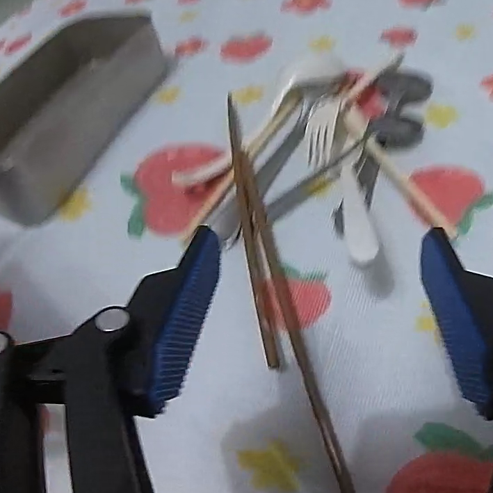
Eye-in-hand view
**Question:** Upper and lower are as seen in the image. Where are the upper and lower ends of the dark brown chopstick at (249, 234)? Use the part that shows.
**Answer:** (230, 97) and (275, 369)

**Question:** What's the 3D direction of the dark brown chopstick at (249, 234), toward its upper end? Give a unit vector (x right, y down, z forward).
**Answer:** [-0.12, -0.80, 0.58]

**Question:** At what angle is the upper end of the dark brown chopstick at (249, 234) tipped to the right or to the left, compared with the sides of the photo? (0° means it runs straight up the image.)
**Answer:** 9° left.

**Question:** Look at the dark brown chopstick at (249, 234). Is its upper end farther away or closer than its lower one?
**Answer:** Farther away.

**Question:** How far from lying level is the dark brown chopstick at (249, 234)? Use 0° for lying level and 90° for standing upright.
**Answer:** 0°.

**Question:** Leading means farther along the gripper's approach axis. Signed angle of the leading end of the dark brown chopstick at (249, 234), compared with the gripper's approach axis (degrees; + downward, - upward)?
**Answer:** -25

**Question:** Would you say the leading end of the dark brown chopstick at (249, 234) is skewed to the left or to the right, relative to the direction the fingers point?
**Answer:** Left.

